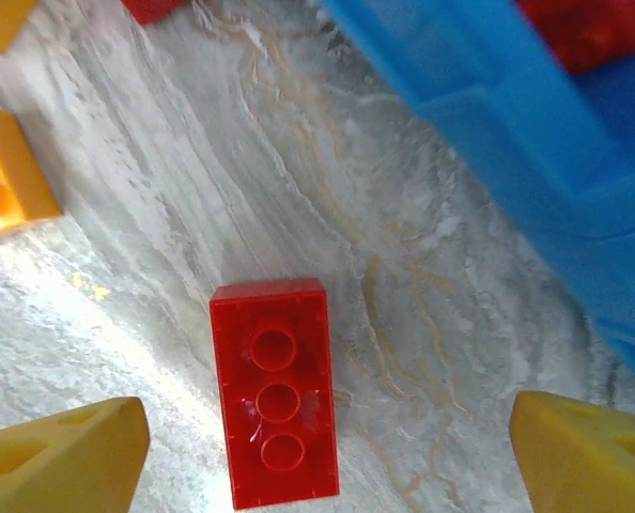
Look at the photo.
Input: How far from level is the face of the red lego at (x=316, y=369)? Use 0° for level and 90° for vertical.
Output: 4 deg
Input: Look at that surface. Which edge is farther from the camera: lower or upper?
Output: the lower edge
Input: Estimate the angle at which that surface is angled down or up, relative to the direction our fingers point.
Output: 15 deg up
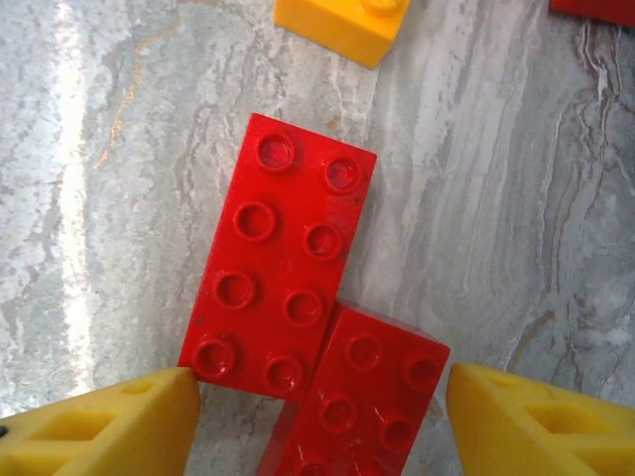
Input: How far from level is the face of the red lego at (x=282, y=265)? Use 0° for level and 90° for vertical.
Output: 4 deg
